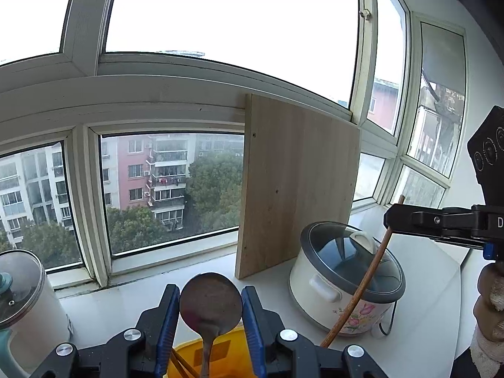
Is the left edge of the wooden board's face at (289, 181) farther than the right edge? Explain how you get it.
Normal (right, down, forward): [0.65, 0.22, -0.72]
Result: Nope
